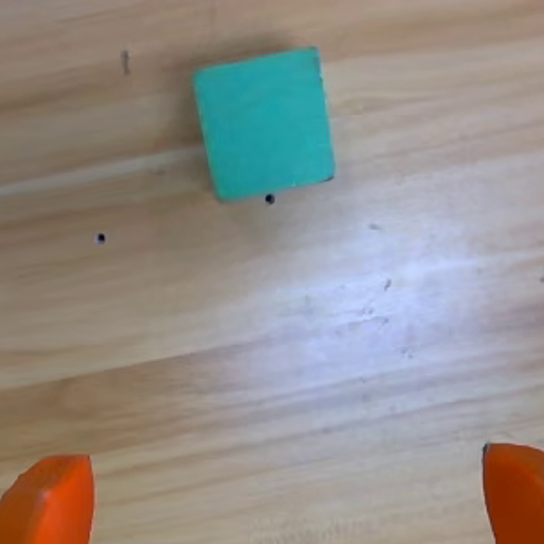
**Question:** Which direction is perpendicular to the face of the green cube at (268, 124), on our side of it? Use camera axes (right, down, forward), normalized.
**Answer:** [0.05, 0.14, -0.99]

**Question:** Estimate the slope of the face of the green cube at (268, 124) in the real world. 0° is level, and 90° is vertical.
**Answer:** 2°

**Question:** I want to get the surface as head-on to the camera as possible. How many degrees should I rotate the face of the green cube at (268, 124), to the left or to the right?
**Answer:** turn it left by 3°

